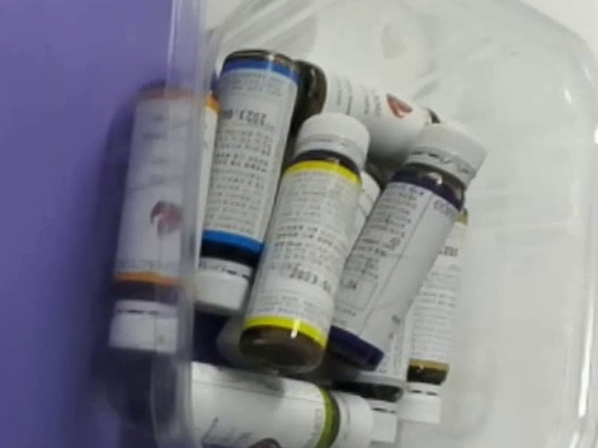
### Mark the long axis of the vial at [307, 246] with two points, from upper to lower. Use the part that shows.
[339, 114] and [276, 371]

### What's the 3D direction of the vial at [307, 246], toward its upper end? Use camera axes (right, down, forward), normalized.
x=0.19, y=-0.84, z=0.51

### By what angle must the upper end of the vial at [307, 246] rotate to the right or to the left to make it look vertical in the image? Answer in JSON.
{"turn": "left", "degrees": 14}

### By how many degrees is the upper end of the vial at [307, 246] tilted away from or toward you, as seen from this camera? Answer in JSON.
{"direction": "away", "degrees": 30}

